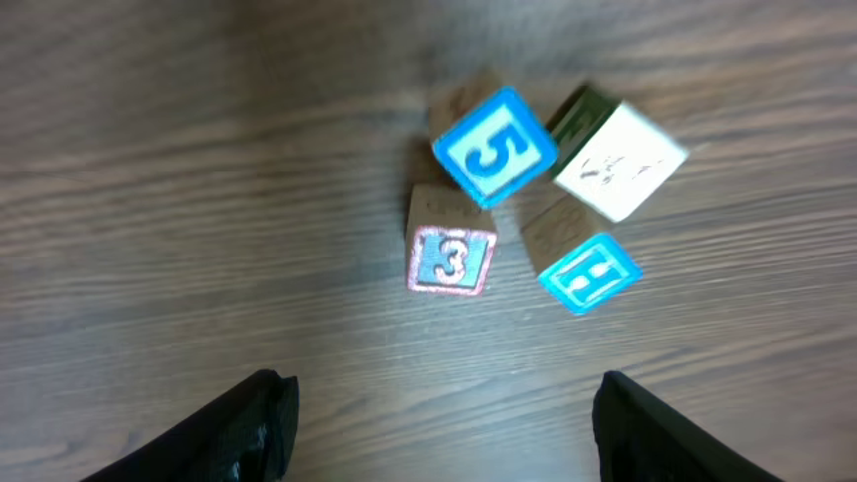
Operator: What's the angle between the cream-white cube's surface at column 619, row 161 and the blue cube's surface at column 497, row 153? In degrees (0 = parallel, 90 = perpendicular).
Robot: 1°.
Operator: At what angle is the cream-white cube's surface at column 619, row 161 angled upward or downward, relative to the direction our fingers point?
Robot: 6° downward.
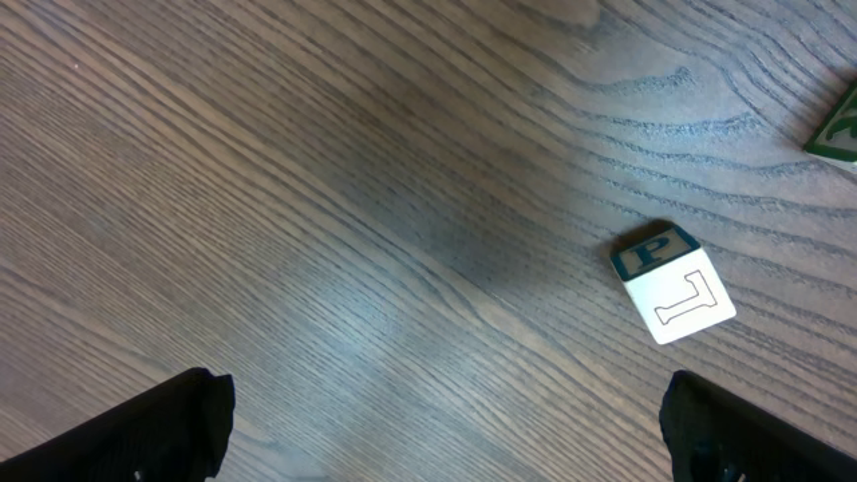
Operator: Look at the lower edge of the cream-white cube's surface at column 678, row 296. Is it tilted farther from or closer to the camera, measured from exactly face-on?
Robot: Farther from the camera.
